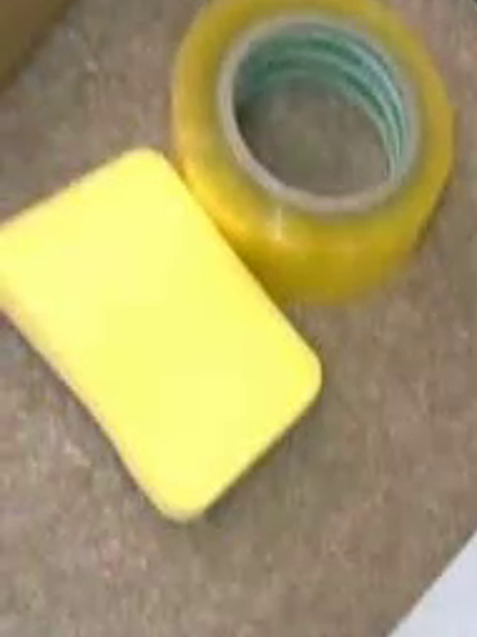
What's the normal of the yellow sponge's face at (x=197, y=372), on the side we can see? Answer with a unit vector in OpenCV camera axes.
[-0.01, -0.36, -0.93]

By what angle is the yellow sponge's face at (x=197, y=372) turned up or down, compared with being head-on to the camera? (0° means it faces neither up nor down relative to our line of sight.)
Up by 19°.

